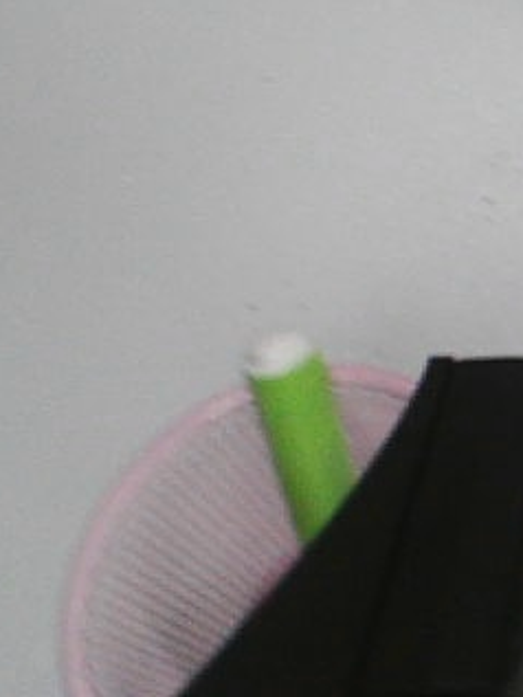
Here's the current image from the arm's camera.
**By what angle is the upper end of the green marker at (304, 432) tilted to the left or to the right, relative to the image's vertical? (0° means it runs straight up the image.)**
left by 15°

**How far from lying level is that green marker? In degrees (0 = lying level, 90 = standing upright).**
57°

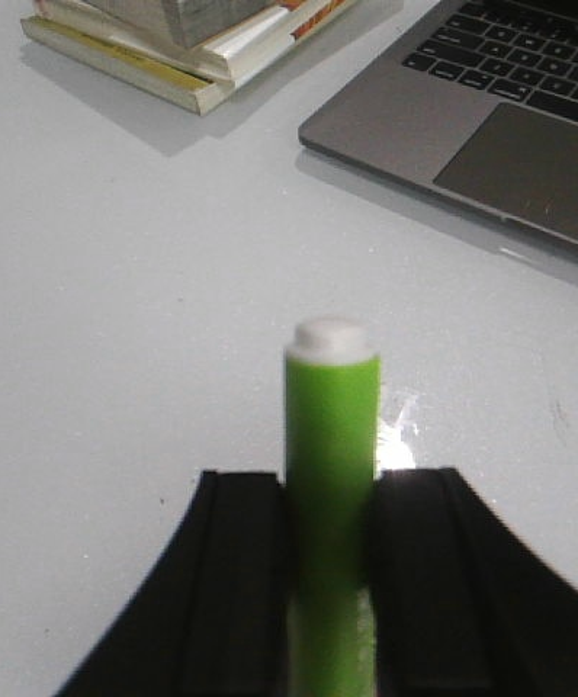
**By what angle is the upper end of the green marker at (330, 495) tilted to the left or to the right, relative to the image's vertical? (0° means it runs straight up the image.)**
right by 1°

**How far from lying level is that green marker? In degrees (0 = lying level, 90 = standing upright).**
55°

